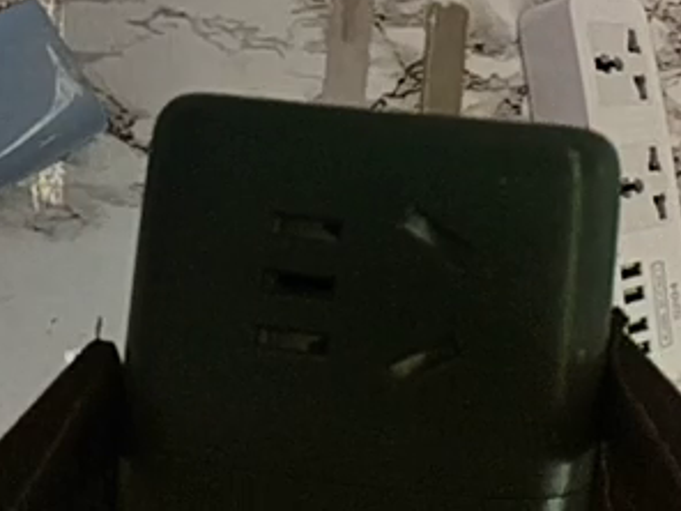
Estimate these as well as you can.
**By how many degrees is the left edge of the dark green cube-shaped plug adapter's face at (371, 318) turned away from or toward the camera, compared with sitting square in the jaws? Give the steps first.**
Normal (right, down, forward): (-0.08, 0.04, -1.00)
Line between the fingertips: (1.00, -0.01, -0.03)
Result: 3° away

